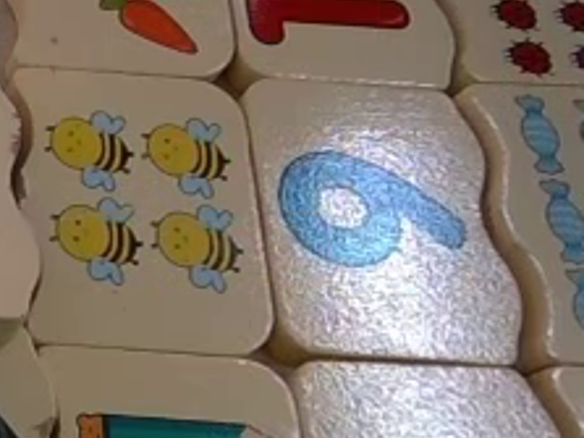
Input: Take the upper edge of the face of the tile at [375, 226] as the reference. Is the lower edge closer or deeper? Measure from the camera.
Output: Closer.
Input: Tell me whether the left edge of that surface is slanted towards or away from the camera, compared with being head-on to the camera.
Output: Towards.
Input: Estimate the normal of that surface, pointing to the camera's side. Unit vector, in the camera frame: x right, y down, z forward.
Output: x=0.44, y=-0.45, z=-0.78
